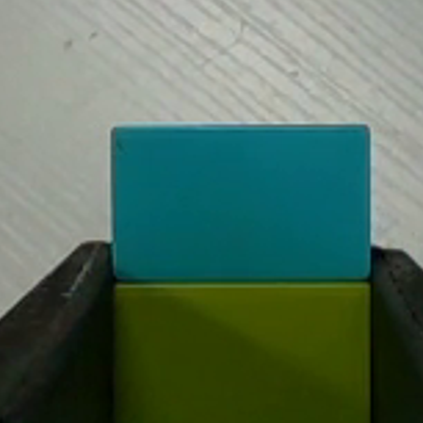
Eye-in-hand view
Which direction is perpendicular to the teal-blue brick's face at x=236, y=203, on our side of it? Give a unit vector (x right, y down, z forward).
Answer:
(-0.03, 0.00, -1.00)
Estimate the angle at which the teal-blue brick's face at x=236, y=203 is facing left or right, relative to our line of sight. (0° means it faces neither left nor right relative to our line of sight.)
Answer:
0°
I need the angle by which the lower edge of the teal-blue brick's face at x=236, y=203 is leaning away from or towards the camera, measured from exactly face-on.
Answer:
0°
